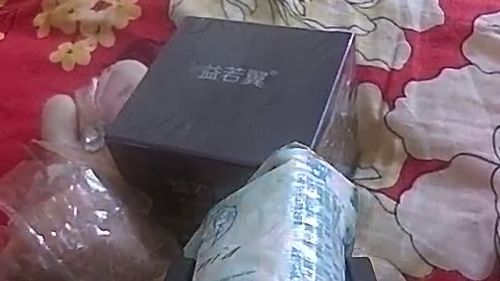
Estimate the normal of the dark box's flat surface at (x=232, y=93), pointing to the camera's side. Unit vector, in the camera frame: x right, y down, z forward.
x=-0.15, y=-0.66, z=-0.74
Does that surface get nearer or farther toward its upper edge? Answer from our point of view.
farther
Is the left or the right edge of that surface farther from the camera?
left
